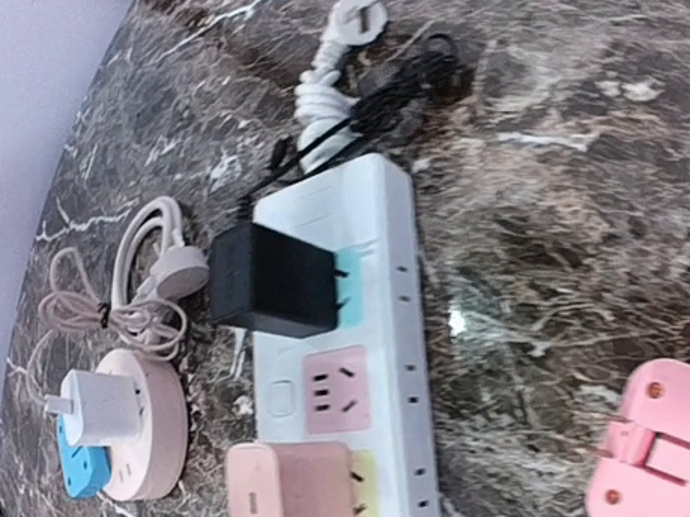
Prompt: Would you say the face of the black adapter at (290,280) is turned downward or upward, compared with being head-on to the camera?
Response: Upward.

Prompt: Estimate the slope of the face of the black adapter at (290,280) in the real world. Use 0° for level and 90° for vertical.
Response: 89°.

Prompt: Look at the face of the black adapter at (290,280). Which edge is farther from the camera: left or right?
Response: The right edge.

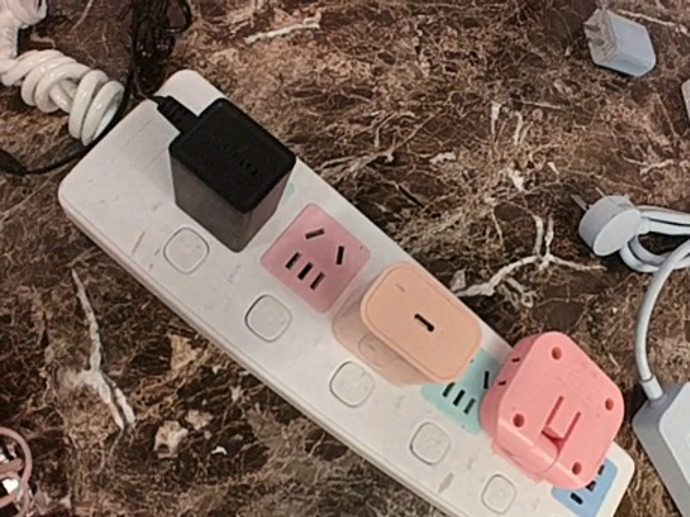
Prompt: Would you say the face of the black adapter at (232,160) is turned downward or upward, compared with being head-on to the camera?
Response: Upward.

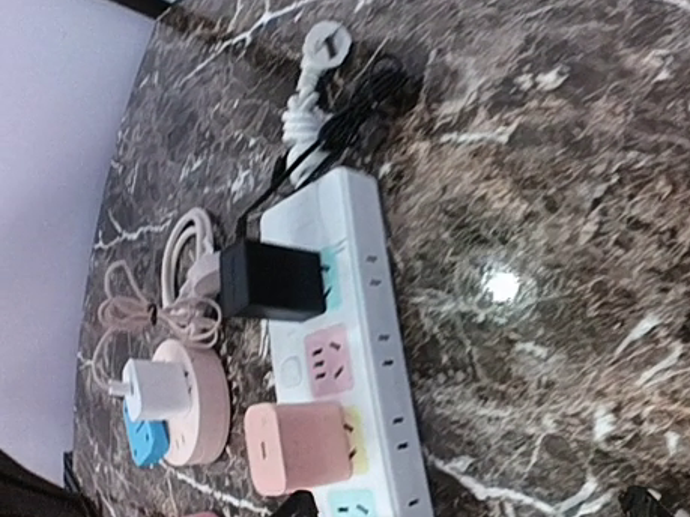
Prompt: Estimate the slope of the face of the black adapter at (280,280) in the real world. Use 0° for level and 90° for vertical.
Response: 89°.

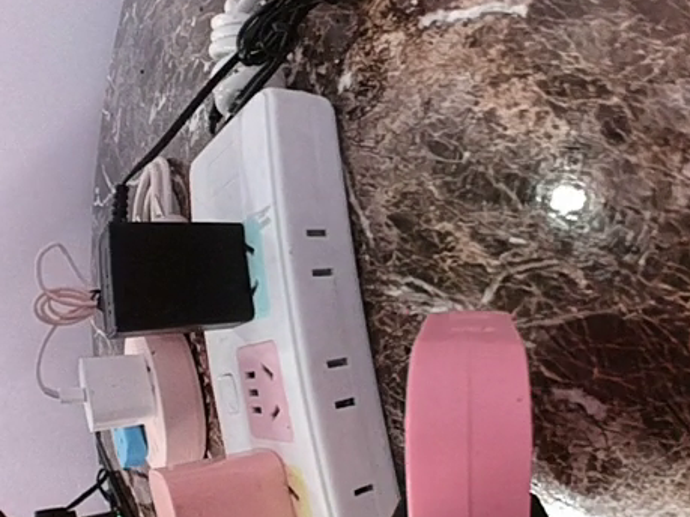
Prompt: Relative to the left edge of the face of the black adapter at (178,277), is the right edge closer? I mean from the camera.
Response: No.

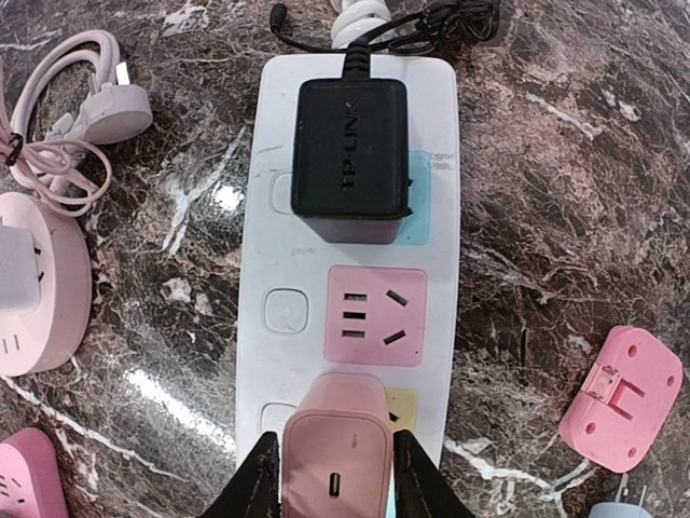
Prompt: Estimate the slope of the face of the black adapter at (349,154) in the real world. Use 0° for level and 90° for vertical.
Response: 2°.

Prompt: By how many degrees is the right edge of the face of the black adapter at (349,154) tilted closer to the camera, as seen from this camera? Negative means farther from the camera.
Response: 5

